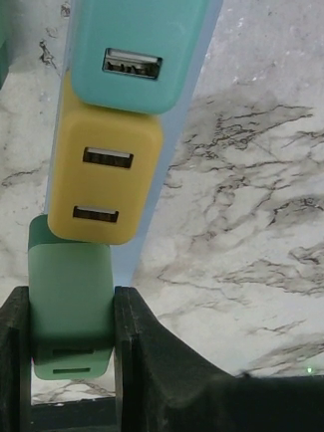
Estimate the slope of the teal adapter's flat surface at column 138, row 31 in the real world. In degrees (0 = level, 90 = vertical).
2 degrees.
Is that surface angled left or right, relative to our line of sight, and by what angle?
Right by 4 degrees.
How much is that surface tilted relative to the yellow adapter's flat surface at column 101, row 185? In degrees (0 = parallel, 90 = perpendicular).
1 degree.
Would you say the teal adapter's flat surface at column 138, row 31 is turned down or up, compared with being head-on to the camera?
Down.
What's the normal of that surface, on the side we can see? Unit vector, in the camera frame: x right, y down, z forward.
(0.10, 0.62, -0.78)
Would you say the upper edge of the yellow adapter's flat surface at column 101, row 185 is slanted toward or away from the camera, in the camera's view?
Toward.
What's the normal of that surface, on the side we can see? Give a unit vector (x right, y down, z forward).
(0.11, 0.60, -0.79)
